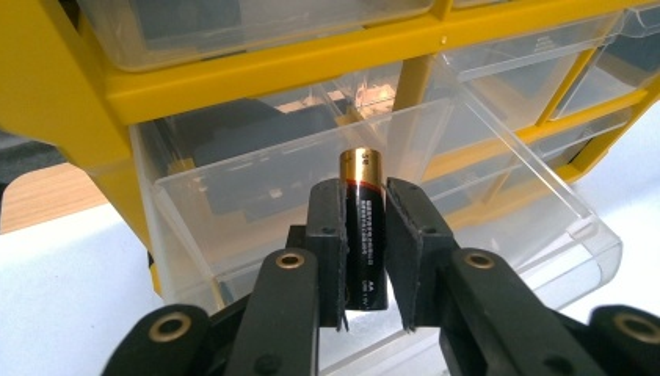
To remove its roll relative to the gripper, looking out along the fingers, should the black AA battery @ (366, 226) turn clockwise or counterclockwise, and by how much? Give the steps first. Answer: Ends: upper (363, 147); lower (369, 309)
Axis, lower to upper (right, down, forward): [-0.02, -0.98, 0.18]
Fingers: [-0.01, -0.30, 0.95]
Result: turn it 1° clockwise
